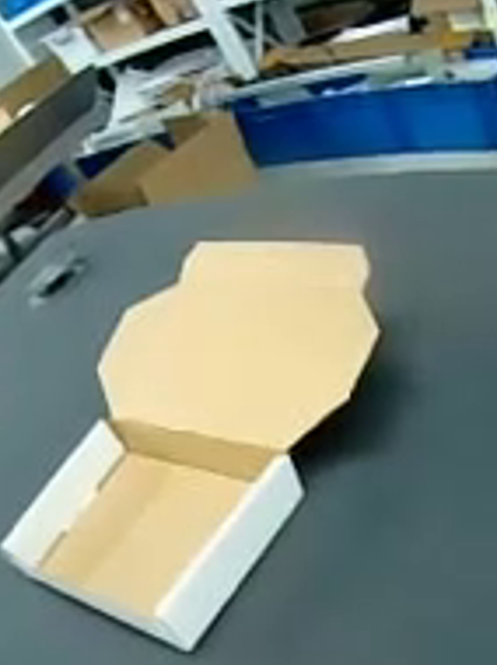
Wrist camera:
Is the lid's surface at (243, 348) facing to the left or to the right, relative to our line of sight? Left
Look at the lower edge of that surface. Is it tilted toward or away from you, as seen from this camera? Toward
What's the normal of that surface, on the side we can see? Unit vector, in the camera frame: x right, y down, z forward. (-0.53, -0.55, -0.65)
